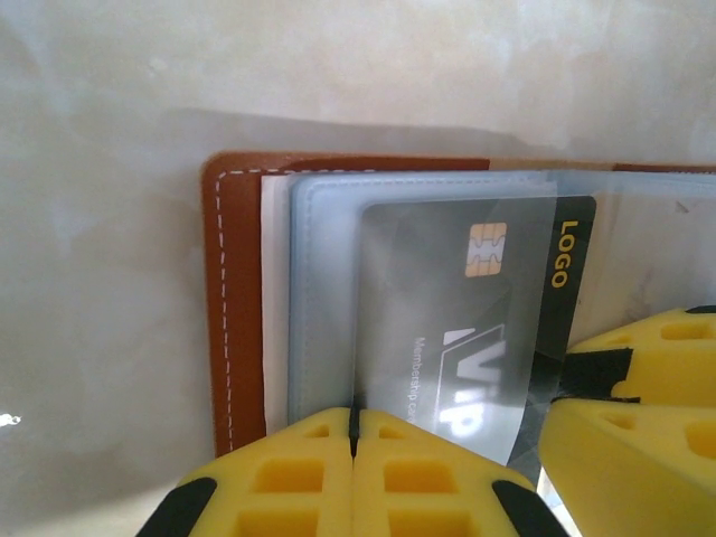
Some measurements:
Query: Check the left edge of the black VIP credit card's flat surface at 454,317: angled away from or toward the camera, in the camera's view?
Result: Toward.
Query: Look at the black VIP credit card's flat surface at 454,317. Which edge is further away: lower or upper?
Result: The lower edge.
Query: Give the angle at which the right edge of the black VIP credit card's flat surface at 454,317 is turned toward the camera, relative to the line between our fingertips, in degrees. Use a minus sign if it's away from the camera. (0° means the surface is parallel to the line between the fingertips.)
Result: -20
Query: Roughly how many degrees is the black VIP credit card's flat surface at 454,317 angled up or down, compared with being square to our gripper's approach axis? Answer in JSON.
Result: {"direction": "up", "degrees": 7}
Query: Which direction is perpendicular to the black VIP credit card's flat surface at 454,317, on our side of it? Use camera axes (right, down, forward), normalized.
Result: (0.35, 0.31, -0.89)
